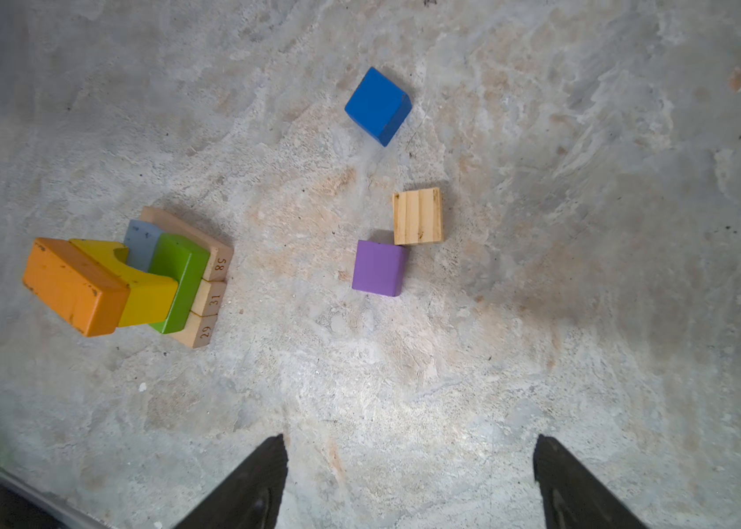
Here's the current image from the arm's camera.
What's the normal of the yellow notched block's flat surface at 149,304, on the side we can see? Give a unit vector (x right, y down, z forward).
[0.85, 0.43, -0.31]
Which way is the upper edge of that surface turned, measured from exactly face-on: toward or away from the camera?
toward
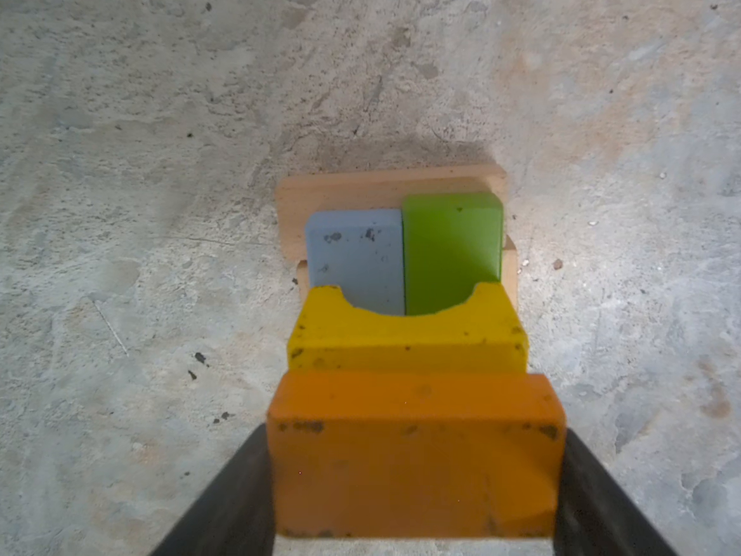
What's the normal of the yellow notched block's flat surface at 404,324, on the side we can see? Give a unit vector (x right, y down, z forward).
[-0.04, -0.89, -0.45]
